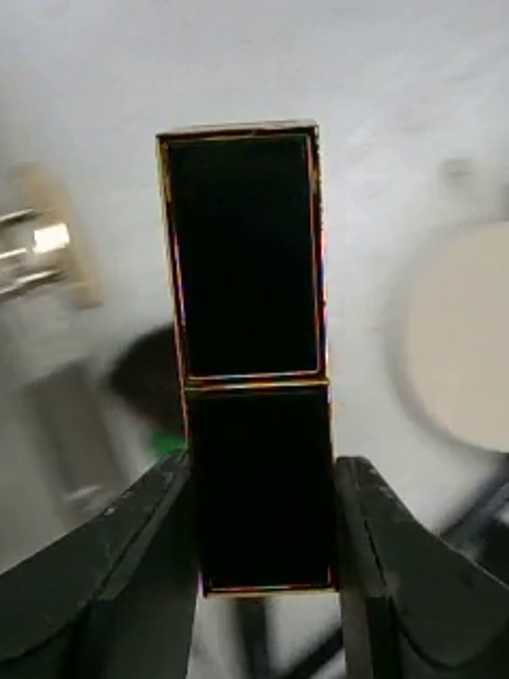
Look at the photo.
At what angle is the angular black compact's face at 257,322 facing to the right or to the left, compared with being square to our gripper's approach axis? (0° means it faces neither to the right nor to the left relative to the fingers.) Left by 2 degrees.
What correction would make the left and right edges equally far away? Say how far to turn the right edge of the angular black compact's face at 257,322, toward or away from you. Turn it away from me by 6 degrees.
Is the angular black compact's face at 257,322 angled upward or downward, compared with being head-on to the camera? Down.
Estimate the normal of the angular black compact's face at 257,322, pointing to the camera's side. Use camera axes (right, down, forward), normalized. [-0.10, 0.24, -0.97]
